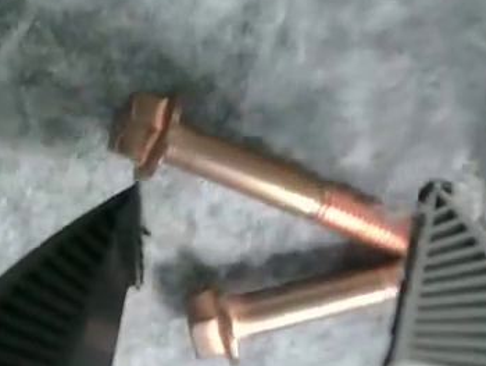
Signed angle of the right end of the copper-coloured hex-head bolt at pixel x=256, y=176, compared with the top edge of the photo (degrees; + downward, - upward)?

21

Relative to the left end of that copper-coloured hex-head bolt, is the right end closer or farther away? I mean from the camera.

Farther away.

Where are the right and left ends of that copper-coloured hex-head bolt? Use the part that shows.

x=411, y=237 and x=115, y=121

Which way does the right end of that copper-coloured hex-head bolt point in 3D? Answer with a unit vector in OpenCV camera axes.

(0.88, 0.34, 0.35)

